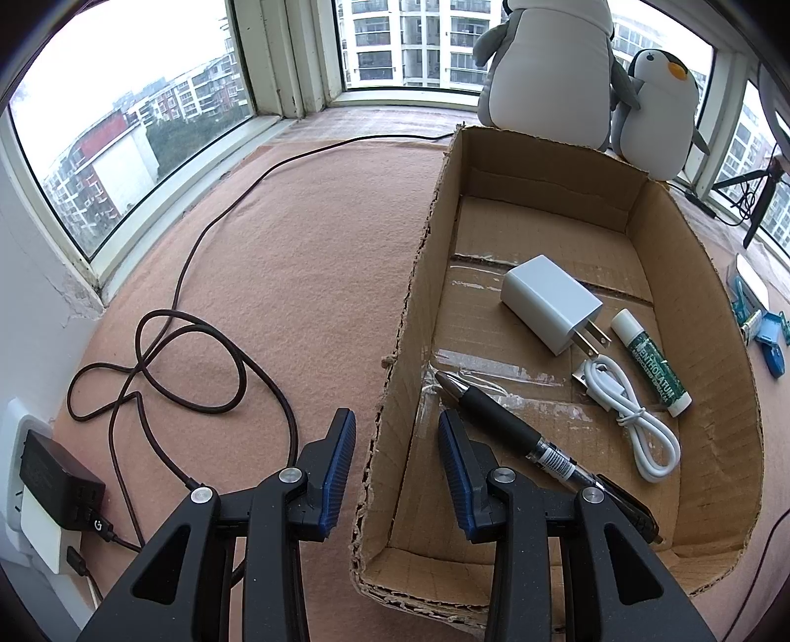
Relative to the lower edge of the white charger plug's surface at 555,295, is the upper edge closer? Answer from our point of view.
No.
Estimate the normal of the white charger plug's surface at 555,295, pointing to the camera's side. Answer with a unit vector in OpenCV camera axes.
x=-0.06, y=-0.58, z=-0.81
